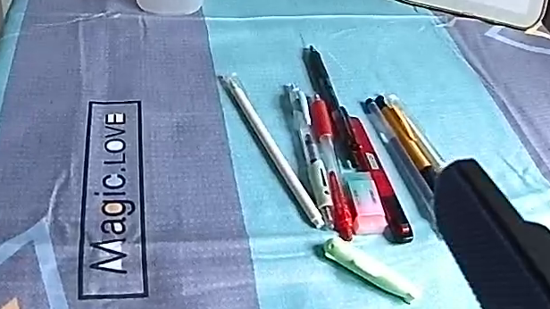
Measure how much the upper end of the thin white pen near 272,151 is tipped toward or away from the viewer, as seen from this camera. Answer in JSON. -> {"direction": "away", "degrees": 35}
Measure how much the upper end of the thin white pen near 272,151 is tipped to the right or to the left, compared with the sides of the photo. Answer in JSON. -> {"direction": "left", "degrees": 32}
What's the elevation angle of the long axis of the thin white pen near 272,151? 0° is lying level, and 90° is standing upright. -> 1 deg
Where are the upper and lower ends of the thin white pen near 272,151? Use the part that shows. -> 224,73 and 321,227
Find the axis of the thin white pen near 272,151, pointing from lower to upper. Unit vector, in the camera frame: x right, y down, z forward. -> (-0.44, -0.71, 0.55)
